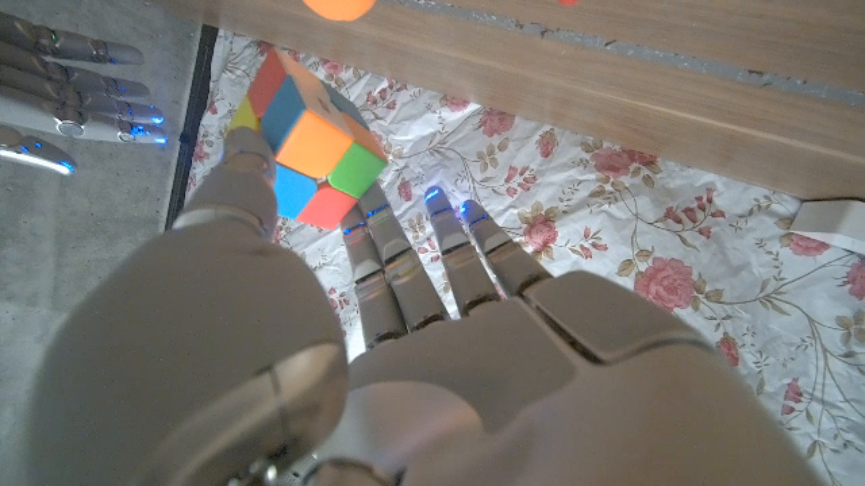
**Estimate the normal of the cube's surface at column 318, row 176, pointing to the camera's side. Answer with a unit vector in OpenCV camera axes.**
(0.44, 0.77, -0.46)

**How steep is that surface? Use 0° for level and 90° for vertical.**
60°

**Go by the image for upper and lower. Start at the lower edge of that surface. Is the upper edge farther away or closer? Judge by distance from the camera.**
closer

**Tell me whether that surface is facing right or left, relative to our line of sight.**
right

